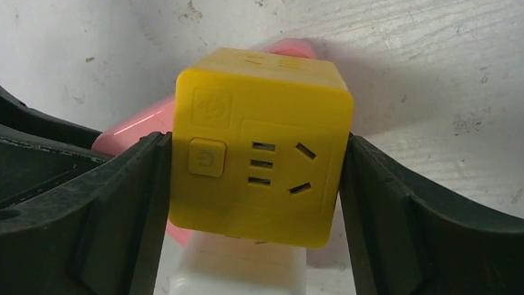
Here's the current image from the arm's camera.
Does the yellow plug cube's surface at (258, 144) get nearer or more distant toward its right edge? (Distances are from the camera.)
Nearer.
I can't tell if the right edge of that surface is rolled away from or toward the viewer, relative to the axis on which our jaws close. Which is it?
Toward.
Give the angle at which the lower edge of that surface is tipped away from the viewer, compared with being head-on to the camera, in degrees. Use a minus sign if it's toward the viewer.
17
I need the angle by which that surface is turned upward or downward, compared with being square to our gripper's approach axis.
Up by 41°.
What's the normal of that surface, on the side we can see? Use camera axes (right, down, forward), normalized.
x=-0.14, y=0.29, z=-0.95
